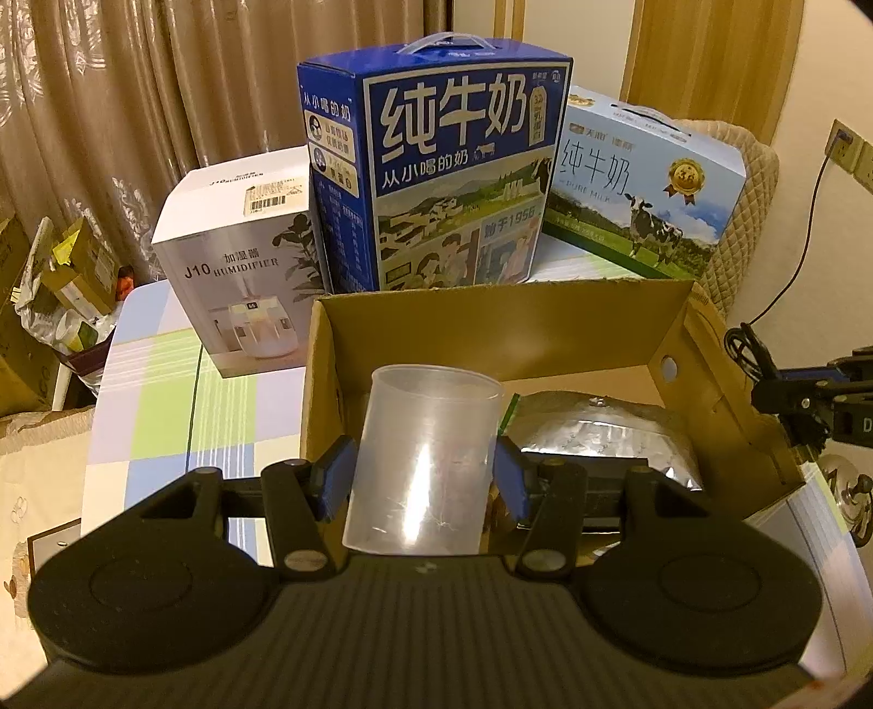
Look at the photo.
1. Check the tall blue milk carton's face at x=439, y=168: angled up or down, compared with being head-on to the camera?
Down
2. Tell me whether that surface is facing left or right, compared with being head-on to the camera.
Right
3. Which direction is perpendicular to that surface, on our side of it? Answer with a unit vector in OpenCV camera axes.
x=0.62, y=0.62, z=-0.48
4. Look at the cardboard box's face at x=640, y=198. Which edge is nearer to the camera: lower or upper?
The upper edge
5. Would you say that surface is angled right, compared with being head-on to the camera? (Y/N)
N
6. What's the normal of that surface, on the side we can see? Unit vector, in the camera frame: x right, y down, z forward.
x=-0.55, y=0.64, z=-0.54
